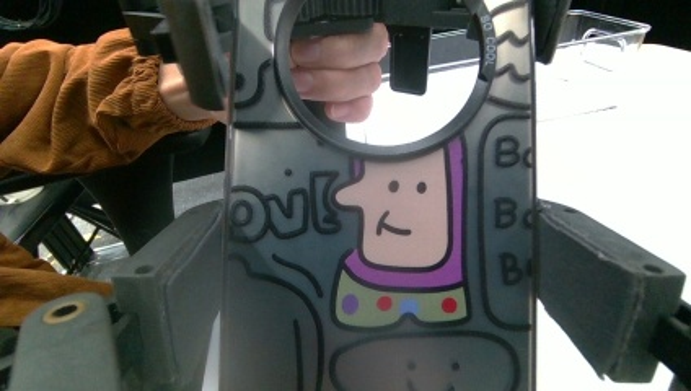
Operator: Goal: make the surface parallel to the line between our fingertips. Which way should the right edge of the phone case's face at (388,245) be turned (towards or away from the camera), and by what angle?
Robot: turn it away from the camera by 1°
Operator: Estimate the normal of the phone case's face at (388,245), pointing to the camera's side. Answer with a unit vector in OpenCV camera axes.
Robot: (-0.01, -0.01, -1.00)
